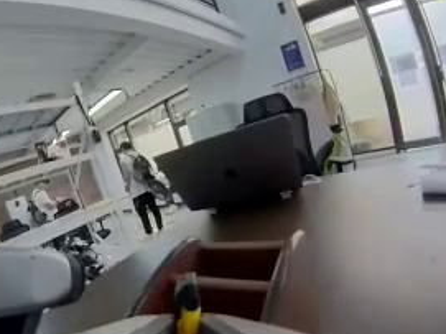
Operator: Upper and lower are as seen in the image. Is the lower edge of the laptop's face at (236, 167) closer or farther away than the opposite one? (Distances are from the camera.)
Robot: farther away
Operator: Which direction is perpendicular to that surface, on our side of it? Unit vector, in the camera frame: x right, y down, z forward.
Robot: x=-0.03, y=0.67, z=-0.74
